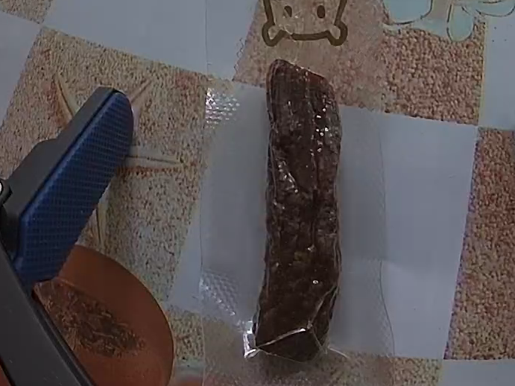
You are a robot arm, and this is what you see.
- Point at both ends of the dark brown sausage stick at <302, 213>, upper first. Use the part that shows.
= <307, 61> and <297, 361>
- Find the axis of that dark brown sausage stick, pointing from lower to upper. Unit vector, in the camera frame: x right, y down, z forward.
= [0.07, -0.99, 0.11]
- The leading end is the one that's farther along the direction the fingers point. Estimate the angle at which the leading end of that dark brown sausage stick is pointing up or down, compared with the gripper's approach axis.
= 39° up
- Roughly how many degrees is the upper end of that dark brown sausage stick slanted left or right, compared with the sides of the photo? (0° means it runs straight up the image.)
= 2° right
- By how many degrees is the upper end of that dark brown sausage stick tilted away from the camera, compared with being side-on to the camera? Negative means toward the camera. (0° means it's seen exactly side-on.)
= 5
